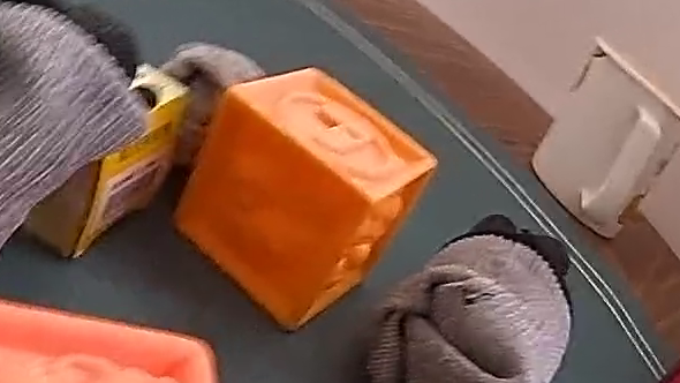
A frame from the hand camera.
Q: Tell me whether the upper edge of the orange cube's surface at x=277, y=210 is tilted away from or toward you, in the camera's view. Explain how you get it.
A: Normal (right, down, forward): (-0.41, 0.24, -0.88)
Result: Toward me
